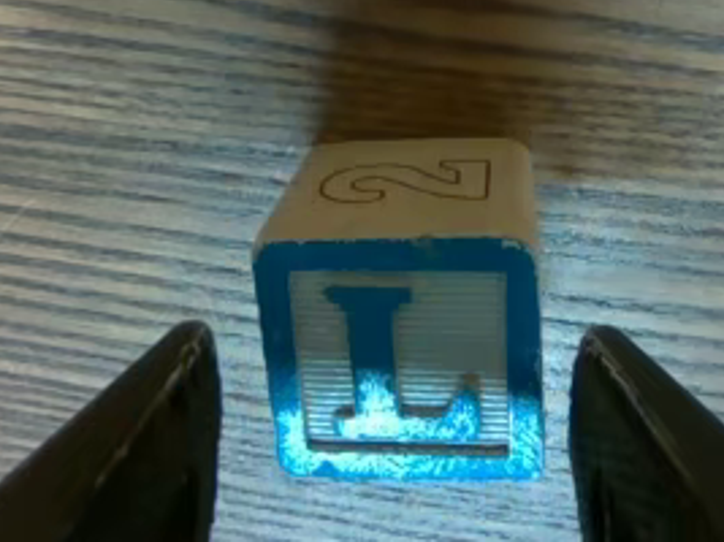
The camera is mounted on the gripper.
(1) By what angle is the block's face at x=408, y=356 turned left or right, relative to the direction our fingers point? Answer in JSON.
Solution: {"direction": "left", "degrees": 6}
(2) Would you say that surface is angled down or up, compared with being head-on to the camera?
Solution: down
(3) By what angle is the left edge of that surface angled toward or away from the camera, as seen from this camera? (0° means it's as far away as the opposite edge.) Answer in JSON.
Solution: {"direction": "away", "degrees": 6}
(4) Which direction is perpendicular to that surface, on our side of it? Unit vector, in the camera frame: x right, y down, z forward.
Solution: [-0.13, 0.38, -0.92]
